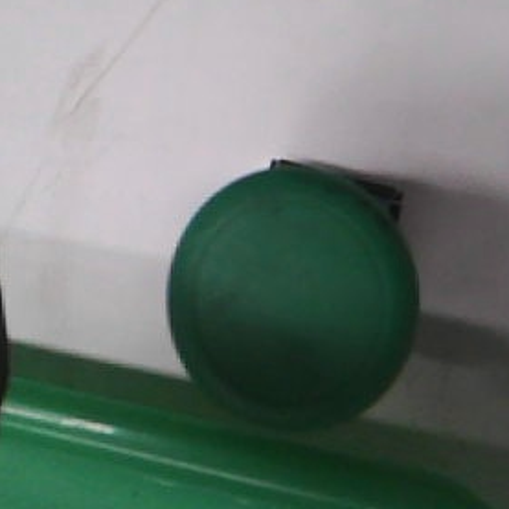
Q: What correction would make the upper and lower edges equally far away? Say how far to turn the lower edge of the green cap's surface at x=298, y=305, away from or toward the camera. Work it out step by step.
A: Normal (right, down, forward): [-0.13, 0.03, -0.99]
Result: Turn it 5 deg toward the camera.
